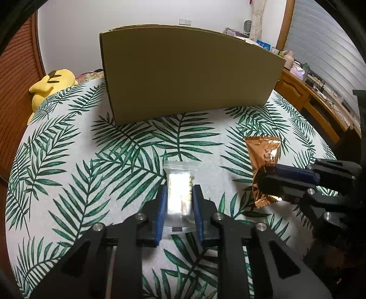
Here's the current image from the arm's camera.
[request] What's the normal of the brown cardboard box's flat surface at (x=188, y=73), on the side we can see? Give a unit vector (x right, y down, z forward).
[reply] (0.38, 0.78, -0.49)
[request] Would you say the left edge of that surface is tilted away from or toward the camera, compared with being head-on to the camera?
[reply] Toward.
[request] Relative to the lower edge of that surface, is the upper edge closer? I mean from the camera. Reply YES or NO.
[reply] YES
